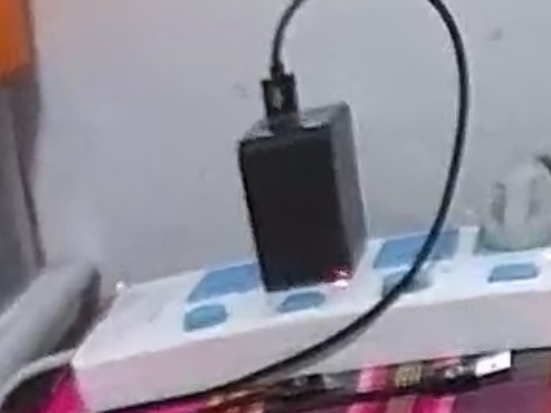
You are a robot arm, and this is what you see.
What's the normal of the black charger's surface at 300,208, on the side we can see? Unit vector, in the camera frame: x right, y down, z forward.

[-0.19, 0.34, -0.92]

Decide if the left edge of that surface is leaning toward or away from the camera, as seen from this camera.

Away from the camera.

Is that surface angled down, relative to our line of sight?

Yep.

